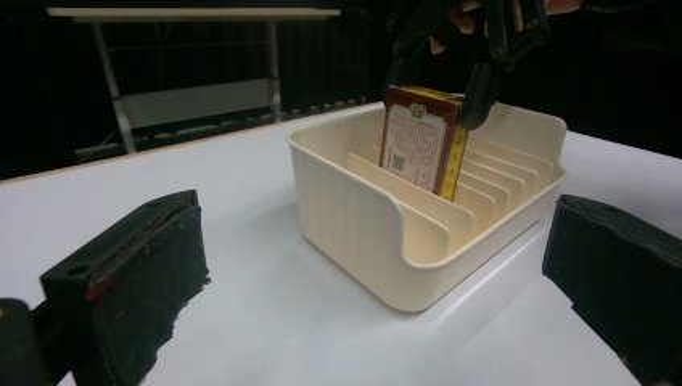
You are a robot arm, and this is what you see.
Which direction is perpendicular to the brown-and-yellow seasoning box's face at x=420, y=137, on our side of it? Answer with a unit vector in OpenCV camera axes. [-0.74, 0.19, -0.64]
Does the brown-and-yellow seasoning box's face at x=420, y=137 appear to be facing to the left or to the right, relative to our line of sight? To the left
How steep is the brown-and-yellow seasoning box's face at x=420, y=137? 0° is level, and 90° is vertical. 82 degrees
